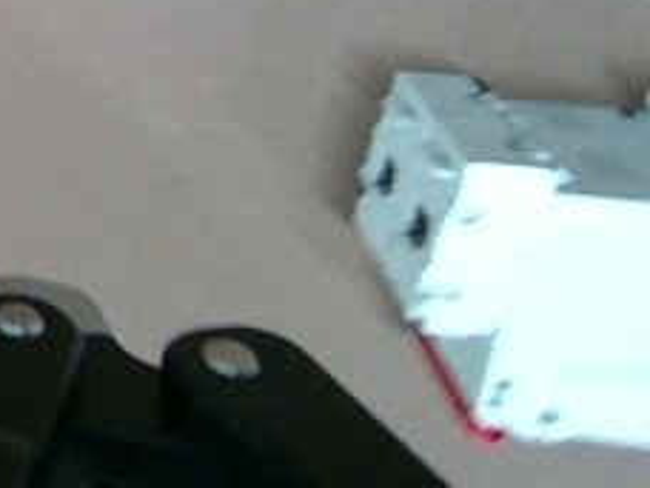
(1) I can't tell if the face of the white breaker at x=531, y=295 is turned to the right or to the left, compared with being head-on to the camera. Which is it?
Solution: right
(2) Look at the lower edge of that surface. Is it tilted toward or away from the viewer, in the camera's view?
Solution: away
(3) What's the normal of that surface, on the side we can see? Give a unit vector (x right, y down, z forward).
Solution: (0.25, 0.62, -0.74)
